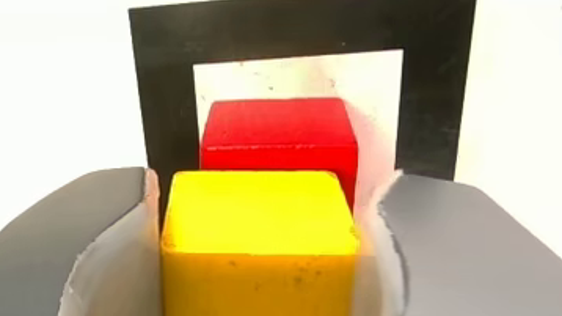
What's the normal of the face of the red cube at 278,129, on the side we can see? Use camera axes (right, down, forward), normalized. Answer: [0.01, -0.92, -0.38]
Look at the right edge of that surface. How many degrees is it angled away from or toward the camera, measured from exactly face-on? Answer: 0°
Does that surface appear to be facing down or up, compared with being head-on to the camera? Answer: up
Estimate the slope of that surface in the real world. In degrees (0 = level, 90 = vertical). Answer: 90°
